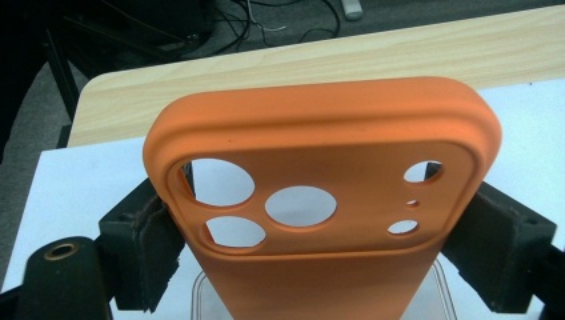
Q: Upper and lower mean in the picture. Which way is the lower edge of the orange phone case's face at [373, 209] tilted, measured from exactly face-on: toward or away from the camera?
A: Away from the camera
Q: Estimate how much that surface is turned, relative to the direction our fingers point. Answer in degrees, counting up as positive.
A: -23
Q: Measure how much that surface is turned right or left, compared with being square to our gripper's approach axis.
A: 0°
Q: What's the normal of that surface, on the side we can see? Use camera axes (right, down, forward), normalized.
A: [0.00, 0.66, -0.75]
